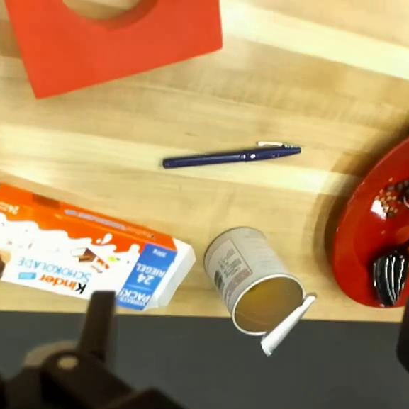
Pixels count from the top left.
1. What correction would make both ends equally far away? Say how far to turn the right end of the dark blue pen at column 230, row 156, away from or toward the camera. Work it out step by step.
Ends: right column 300, row 147; left column 162, row 165
Axis, left to right (right, down, forward): [0.93, -0.14, 0.35]
Result: Turn it 24 degrees toward the camera.
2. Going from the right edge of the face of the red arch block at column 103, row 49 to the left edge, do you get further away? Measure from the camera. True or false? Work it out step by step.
Normal (right, down, forward): [0.33, 0.48, -0.81]
Result: False.
